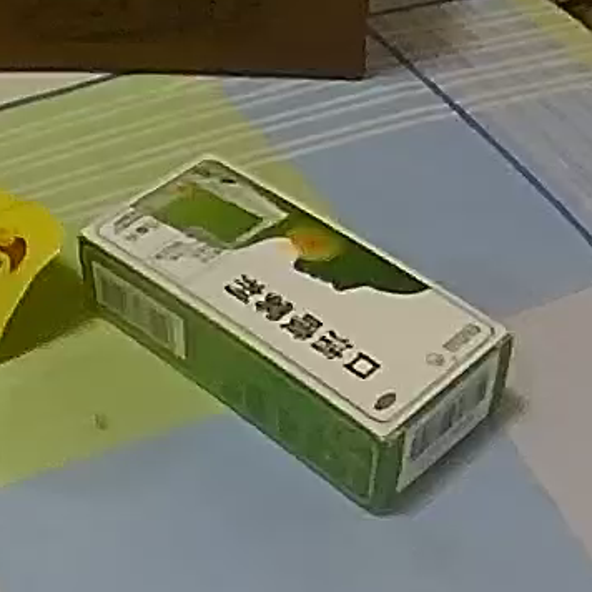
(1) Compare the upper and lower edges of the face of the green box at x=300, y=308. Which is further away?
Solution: The upper edge
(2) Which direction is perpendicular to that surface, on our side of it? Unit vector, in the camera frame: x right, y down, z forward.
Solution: x=0.03, y=-0.74, z=-0.67
